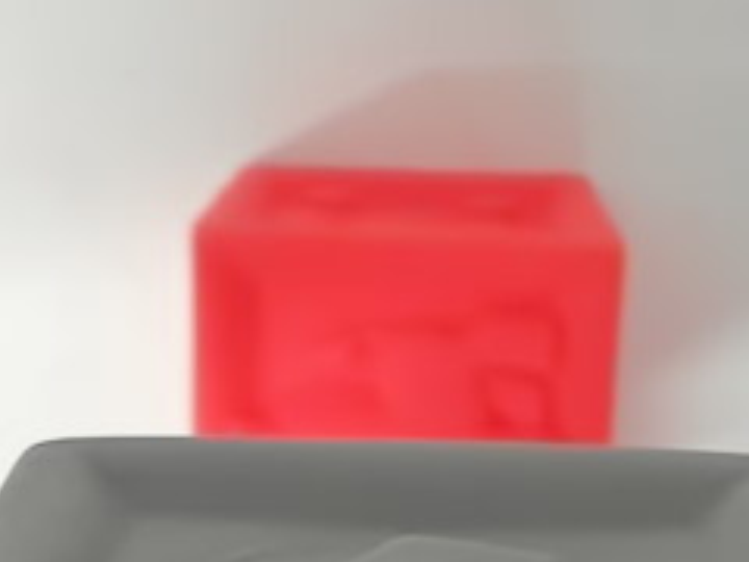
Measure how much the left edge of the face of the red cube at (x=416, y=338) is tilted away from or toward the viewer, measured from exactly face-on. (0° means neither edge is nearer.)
Away by 1°.
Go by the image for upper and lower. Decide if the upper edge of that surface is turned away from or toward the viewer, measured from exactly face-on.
Toward.
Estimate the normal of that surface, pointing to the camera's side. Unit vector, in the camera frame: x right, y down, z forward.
x=-0.04, y=0.20, z=-0.98
